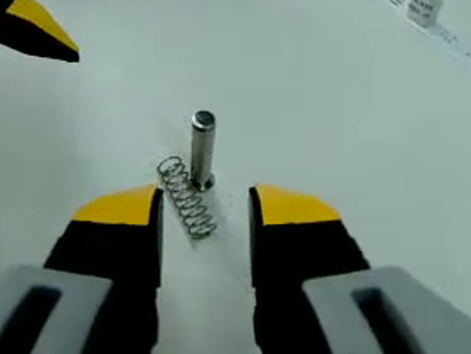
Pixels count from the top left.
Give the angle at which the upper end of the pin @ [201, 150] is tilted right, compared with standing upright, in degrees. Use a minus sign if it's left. 0
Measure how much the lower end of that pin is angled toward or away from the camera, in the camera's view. away from the camera by 54 degrees
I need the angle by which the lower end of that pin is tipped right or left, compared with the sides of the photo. left by 4 degrees
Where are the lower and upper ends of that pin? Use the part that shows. [199, 191] and [204, 110]
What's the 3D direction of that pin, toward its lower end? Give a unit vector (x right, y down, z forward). x=-0.10, y=0.54, z=0.83
